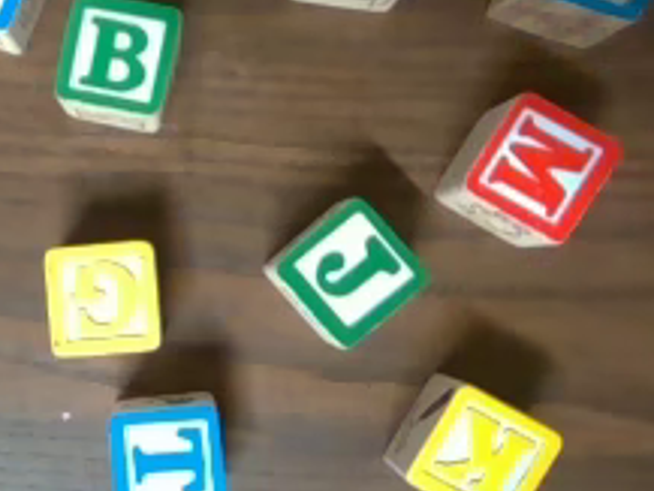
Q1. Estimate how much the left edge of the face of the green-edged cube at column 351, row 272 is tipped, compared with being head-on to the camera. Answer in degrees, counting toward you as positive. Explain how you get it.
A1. Normal (right, down, forward): [0.12, -0.03, -0.99]
Result: 8

